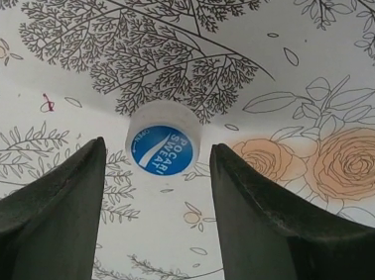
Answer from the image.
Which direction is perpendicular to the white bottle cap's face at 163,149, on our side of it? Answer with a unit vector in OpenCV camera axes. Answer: x=-0.01, y=0.55, z=-0.84
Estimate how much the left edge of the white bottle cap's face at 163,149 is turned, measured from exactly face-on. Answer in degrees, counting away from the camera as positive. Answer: 4
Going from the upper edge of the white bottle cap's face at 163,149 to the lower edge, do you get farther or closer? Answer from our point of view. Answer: farther
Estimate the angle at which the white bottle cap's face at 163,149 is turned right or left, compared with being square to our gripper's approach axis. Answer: 4° left
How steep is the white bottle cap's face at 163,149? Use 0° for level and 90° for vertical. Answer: 2°
